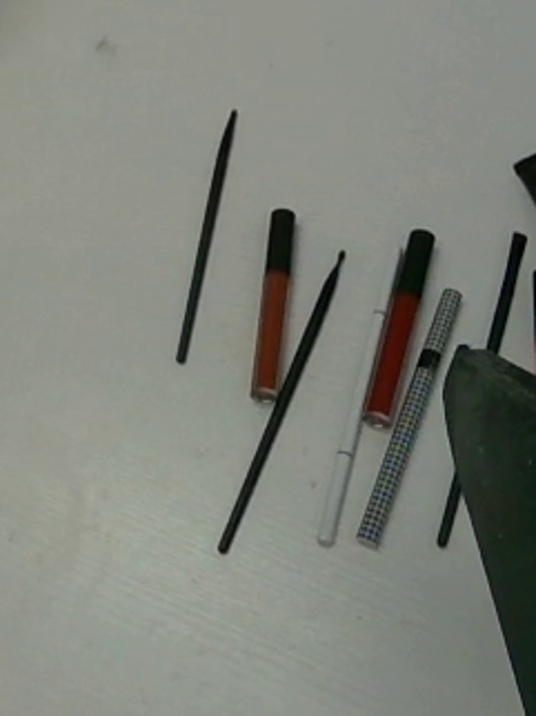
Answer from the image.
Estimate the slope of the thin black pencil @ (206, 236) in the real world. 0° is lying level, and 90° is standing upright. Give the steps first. Ends: lower (180, 363); upper (232, 109)
Axis, upper to lower (right, down, forward): x=-0.14, y=0.90, z=-0.41
Up: x=-0.06, y=-0.42, z=-0.91
Result: 0°
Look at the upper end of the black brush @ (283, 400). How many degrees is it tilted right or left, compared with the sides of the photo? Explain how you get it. Ends: upper (343, 252); lower (221, 553)
Result: 22° right
